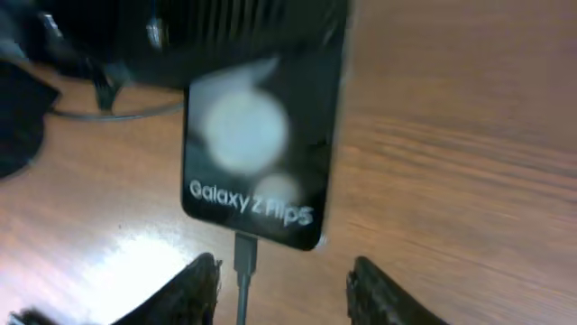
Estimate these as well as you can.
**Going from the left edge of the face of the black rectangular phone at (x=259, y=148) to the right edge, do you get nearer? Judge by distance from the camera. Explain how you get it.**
Normal (right, down, forward): [-0.36, 0.12, -0.93]
Result: Yep.

